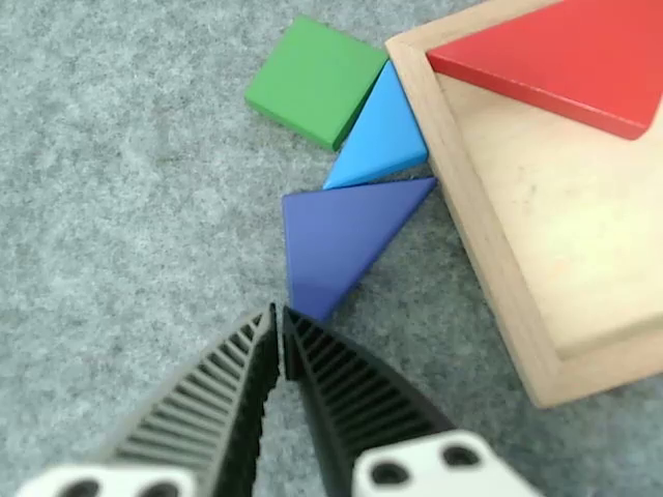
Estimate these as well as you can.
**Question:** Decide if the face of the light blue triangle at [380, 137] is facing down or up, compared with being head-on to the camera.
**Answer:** up

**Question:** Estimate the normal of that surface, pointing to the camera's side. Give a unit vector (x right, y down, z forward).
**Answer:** x=-0.13, y=-0.22, z=-0.97

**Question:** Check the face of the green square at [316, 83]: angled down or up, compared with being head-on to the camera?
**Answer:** up

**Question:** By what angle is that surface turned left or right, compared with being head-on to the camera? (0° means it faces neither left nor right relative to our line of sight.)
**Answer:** left by 9°

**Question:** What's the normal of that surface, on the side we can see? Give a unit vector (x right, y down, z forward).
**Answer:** x=-0.11, y=-0.22, z=-0.97

